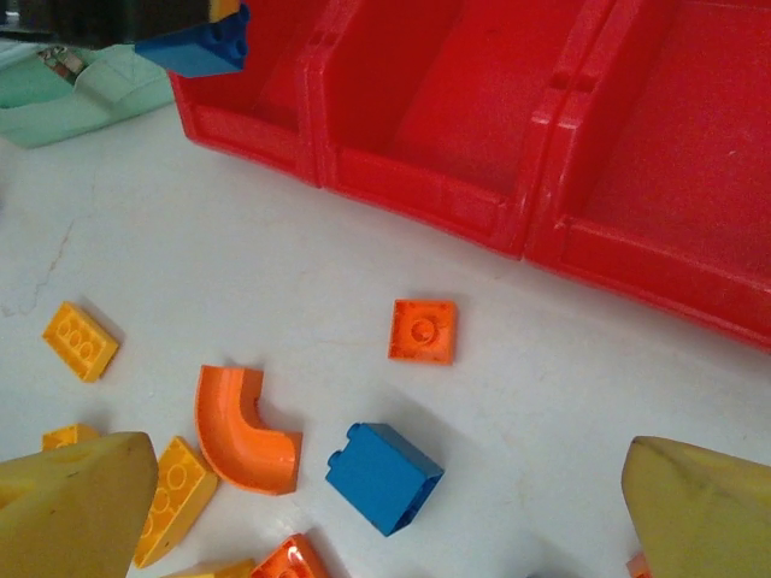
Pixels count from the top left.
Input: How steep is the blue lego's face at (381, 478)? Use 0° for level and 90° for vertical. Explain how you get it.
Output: Normal (right, down, forward): [-0.35, -0.28, -0.89]
Up: [-0.36, -0.26, -0.90]
Result: 1 degree
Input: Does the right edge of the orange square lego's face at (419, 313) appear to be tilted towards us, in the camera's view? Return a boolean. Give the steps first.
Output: Normal (right, down, forward): [-0.30, -0.18, -0.93]
Result: true
